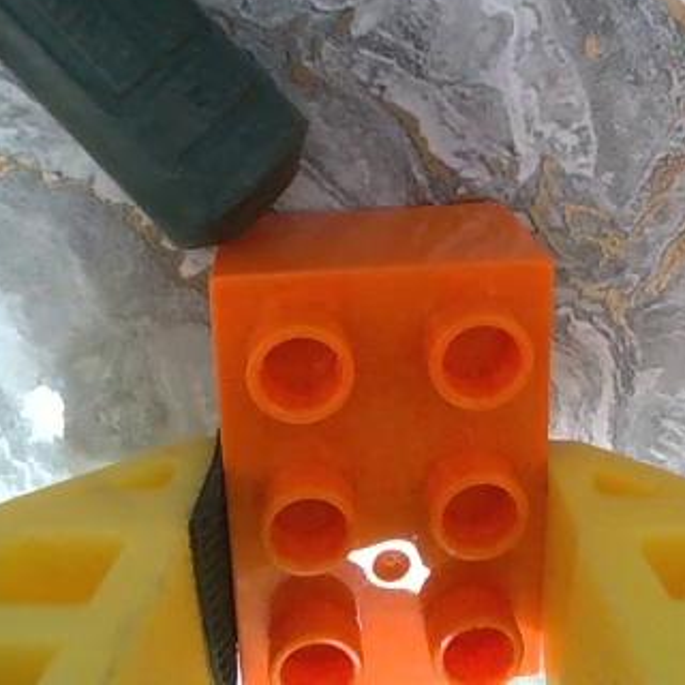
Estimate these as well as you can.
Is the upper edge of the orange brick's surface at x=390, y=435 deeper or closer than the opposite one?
closer

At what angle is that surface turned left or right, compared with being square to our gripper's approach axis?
3 degrees right

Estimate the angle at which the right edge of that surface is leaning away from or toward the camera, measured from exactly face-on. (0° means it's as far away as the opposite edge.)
3 degrees away from the camera

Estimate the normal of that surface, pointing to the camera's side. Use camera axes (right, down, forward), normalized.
x=0.00, y=0.39, z=-0.92

